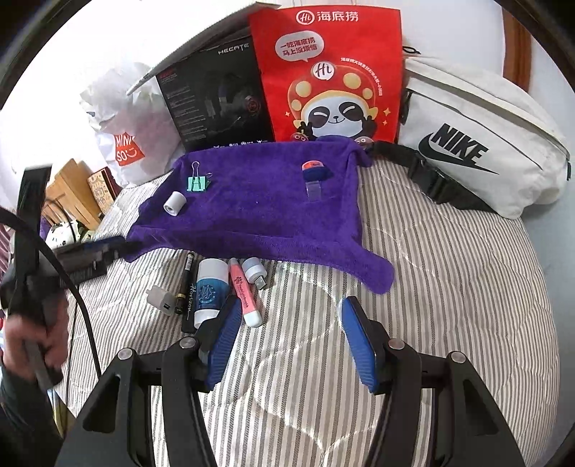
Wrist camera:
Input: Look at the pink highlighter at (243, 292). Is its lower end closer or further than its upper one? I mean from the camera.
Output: Closer.
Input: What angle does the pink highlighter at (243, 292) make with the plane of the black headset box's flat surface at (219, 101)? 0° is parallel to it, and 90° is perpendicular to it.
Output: 60°.
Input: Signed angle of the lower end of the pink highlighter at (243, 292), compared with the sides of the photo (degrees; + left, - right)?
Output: -19
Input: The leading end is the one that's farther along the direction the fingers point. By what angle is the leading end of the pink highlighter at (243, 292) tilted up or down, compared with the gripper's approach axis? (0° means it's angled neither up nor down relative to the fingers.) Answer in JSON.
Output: {"direction": "up", "degrees": 36}
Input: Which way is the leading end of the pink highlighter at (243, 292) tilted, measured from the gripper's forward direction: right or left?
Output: Left.
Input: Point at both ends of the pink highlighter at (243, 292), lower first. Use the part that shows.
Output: (256, 327) and (232, 258)
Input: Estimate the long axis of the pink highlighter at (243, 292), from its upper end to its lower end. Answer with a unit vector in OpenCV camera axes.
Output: [0.39, 0.69, -0.62]
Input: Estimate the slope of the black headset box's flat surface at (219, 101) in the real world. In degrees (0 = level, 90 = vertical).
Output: 90°.
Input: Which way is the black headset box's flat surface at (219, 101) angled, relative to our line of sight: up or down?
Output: Down.
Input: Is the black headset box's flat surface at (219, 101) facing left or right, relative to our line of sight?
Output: Left.
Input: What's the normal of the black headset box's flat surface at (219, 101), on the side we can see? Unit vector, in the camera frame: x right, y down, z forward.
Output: [-0.13, 0.78, -0.61]
